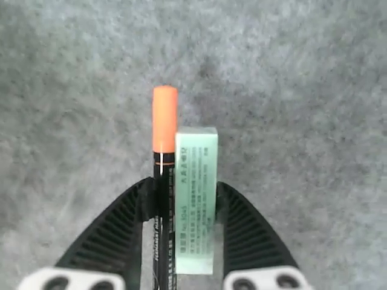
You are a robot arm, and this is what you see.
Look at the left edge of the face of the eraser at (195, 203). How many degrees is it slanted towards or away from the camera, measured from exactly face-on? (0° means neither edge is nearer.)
away from the camera by 2°
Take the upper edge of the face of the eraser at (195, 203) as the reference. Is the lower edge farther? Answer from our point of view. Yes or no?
yes
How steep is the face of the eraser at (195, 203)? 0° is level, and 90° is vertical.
5°
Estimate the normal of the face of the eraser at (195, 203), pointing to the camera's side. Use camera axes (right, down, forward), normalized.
(-0.04, 0.23, -0.97)
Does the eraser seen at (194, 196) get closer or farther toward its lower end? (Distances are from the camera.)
farther
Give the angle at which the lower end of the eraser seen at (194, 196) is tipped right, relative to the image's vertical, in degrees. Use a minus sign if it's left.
0
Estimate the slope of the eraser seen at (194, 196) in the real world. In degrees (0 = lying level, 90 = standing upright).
3°
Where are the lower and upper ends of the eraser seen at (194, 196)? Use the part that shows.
(194, 274) and (194, 127)
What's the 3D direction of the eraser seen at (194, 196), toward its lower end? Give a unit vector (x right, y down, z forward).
(0.00, 0.97, 0.23)
